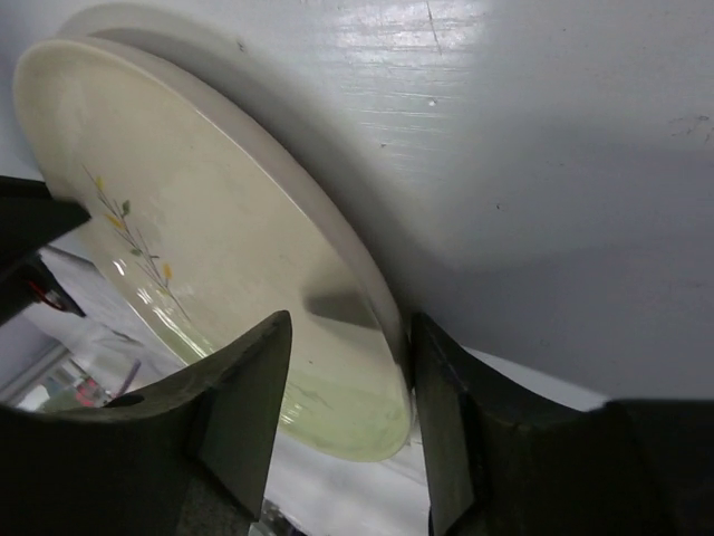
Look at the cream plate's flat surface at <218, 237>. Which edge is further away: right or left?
the left edge
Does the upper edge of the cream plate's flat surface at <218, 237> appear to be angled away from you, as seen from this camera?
no
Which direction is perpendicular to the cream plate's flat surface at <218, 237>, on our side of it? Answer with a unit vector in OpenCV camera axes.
[-0.54, 0.62, -0.57]
